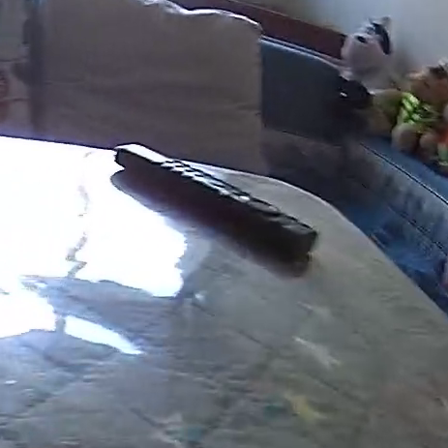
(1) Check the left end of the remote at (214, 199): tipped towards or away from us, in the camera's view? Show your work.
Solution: Ends: left (115, 152); right (311, 252)
Axis, right to left (right, down, forward): [-0.82, -0.40, 0.42]
Result: away from us
